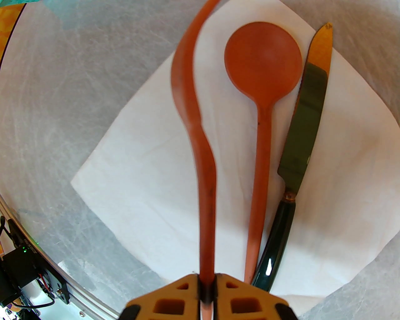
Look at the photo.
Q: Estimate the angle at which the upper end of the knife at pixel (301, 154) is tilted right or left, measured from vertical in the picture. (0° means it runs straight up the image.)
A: 13 deg right
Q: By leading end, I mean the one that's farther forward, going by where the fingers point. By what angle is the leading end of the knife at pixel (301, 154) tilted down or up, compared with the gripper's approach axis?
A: 75 deg up
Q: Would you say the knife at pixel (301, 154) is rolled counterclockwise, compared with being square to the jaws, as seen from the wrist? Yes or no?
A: no
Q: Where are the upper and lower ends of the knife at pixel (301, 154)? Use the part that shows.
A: (316, 20) and (255, 286)
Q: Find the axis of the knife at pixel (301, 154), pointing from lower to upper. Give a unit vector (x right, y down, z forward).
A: [0.19, -0.97, -0.15]
